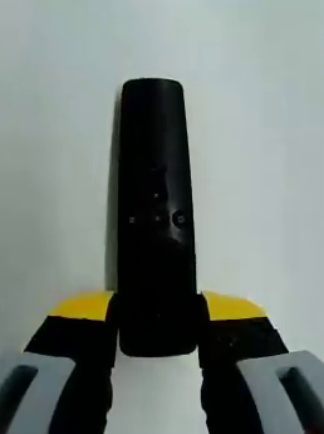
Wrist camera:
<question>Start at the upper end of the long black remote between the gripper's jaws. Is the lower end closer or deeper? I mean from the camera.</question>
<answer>closer</answer>
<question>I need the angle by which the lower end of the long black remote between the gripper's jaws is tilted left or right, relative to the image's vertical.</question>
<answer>0°</answer>
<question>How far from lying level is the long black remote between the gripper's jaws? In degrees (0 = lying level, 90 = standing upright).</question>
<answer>3°</answer>
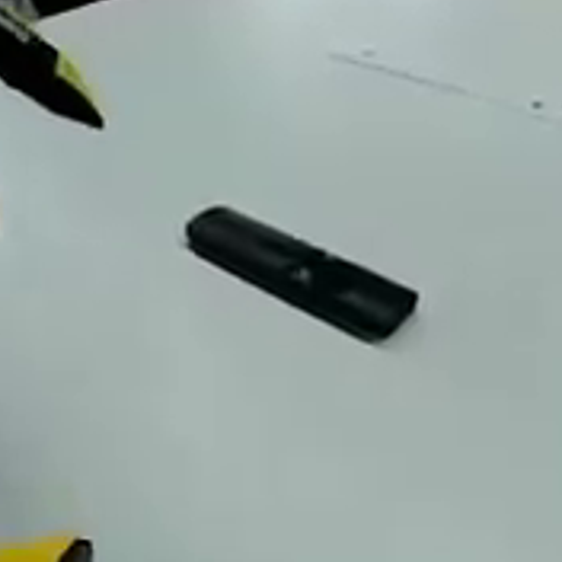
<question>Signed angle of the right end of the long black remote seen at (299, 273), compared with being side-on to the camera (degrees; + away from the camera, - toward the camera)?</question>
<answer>-31</answer>
